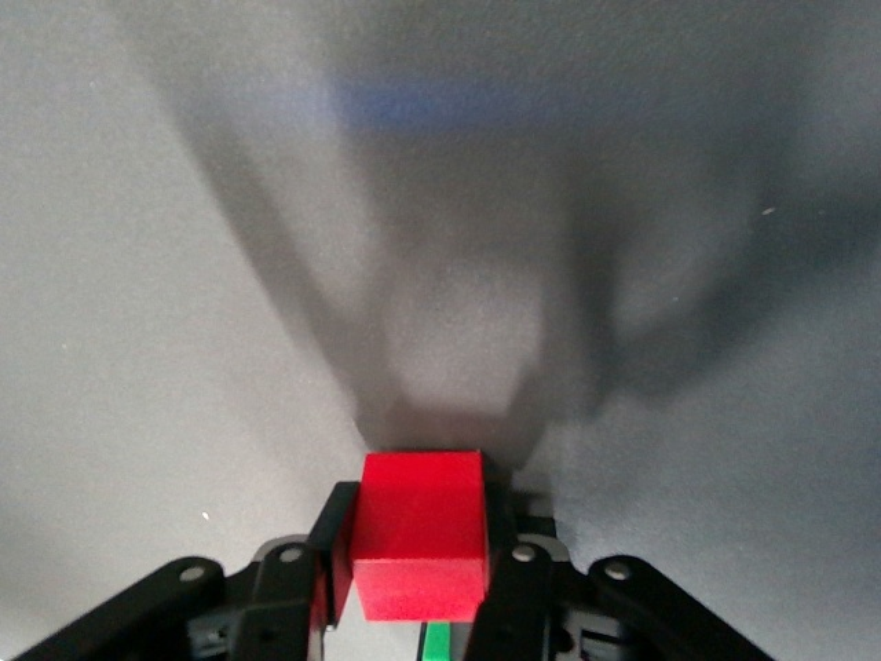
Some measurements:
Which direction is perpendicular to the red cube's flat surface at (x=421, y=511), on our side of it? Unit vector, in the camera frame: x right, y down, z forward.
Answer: (-0.03, -0.75, -0.66)
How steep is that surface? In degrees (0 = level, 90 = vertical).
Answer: 88 degrees
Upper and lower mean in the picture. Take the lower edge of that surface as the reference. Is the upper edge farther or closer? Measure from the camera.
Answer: Farther
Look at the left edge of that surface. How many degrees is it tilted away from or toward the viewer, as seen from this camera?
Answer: Away by 4 degrees
